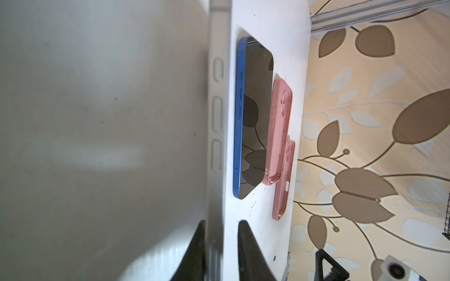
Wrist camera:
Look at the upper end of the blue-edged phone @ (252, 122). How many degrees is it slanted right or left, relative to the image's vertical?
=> right by 3°
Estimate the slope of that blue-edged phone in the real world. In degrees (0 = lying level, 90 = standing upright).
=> 1°
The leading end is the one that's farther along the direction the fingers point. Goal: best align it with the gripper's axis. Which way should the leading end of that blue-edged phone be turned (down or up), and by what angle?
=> turn it down by 74°
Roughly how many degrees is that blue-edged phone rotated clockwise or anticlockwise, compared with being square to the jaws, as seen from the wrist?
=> clockwise by 2°
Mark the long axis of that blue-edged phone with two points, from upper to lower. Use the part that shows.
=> (257, 35) and (247, 199)
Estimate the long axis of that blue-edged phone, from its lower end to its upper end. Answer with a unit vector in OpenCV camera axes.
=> x=0.03, y=-0.98, z=-0.19
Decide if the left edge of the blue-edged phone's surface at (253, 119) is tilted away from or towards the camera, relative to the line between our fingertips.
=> towards
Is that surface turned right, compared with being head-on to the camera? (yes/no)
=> yes
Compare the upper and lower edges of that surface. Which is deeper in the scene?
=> lower
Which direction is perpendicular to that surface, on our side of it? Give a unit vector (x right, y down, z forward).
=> x=0.81, y=0.13, z=-0.56
